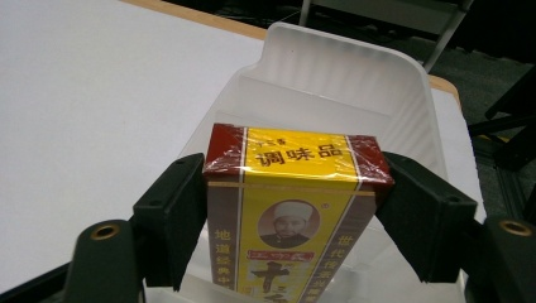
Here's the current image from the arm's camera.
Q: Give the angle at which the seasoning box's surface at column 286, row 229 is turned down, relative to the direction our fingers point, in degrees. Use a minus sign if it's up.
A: 22
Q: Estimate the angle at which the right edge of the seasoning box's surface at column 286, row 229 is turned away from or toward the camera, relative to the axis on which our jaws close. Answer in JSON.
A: {"direction": "away", "degrees": 1}
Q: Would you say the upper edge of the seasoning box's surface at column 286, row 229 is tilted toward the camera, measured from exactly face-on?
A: Yes
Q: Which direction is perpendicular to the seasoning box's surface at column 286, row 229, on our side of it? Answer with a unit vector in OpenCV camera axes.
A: [0.02, 0.64, -0.77]
